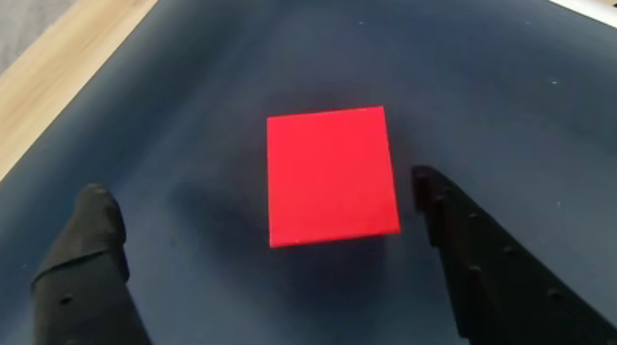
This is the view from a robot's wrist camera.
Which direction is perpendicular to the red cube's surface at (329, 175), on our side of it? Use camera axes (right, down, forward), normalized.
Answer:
[-0.13, -0.12, -0.98]
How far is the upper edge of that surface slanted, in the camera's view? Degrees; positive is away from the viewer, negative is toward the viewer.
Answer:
6
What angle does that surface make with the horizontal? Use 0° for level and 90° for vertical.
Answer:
1 deg
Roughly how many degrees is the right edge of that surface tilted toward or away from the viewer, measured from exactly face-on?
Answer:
5 deg toward
